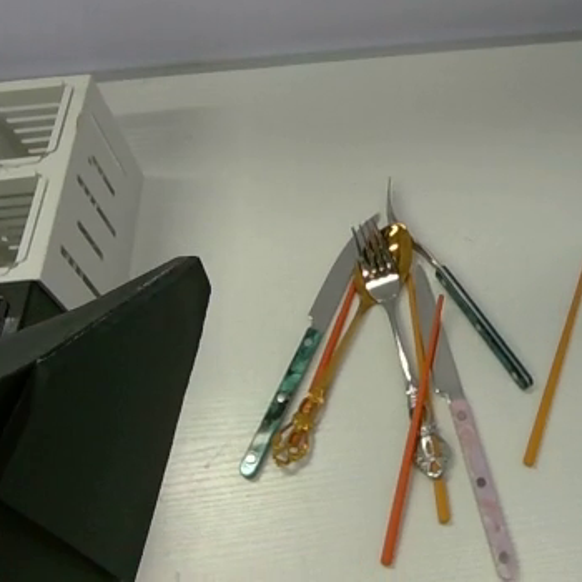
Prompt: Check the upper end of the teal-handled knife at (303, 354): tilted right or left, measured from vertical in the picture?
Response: right

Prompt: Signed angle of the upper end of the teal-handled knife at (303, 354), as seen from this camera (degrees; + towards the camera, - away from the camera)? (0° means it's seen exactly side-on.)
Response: -21

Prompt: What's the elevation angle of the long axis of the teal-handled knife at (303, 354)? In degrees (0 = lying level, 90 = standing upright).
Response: 2 deg

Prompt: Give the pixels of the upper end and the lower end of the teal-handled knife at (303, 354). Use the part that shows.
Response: (355, 241) and (246, 478)

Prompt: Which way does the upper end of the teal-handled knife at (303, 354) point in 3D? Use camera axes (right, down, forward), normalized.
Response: x=0.41, y=-0.82, z=0.41

